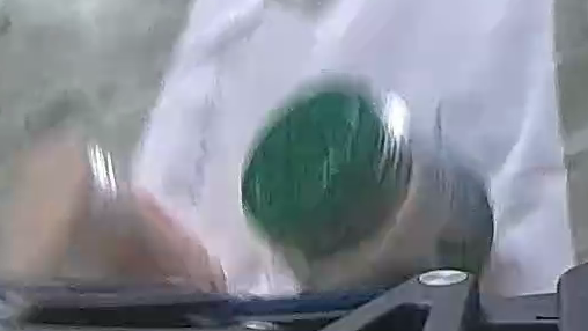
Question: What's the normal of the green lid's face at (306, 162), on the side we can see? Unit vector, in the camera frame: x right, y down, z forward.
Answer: x=-0.60, y=-0.54, z=-0.59

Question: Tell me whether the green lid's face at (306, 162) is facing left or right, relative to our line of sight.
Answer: Left

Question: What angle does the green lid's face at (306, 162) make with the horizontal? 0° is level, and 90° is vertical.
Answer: 1 degree

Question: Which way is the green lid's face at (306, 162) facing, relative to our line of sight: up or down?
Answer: Up

